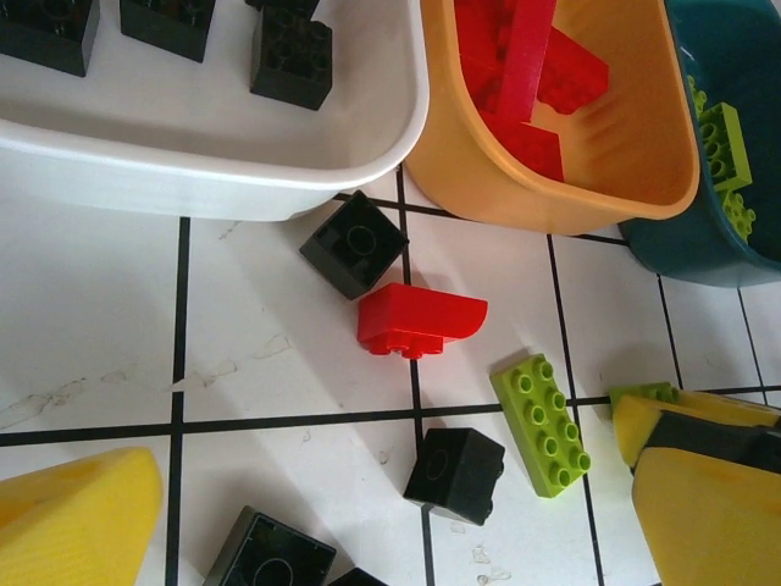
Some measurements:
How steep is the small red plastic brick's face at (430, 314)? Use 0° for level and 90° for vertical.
2 deg
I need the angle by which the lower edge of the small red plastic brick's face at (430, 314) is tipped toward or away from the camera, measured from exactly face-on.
toward by 14 deg
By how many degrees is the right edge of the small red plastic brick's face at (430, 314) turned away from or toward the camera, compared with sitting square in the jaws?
away by 26 deg
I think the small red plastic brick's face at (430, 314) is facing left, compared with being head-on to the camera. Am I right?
no
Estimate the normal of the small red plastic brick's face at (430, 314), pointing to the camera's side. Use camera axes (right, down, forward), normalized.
[0.44, -0.25, -0.86]
